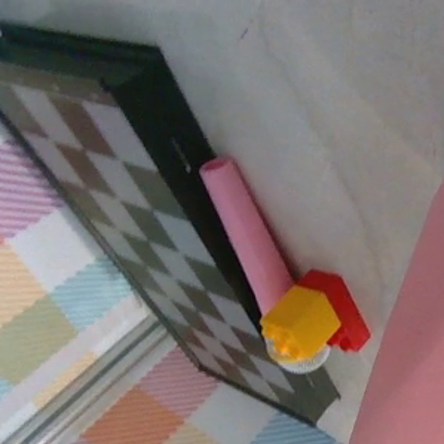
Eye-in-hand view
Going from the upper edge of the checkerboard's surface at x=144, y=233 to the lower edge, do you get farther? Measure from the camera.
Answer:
Yes.
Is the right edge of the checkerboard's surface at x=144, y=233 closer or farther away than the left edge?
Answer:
Closer.
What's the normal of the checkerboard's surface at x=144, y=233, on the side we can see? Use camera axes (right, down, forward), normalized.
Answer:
[-0.68, 0.61, -0.40]
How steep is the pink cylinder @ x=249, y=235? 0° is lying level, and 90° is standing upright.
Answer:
8°.
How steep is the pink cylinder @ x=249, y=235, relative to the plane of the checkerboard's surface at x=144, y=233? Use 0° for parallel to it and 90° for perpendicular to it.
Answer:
8°.
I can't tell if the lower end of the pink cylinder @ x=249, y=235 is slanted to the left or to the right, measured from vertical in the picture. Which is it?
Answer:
Right.
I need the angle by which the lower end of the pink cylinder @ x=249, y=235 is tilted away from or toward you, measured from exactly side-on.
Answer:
23° away.
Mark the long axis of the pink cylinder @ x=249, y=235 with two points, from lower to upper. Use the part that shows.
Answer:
x=282, y=306 and x=214, y=159
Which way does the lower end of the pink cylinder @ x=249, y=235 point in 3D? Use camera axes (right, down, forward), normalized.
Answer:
[0.37, 0.86, 0.35]
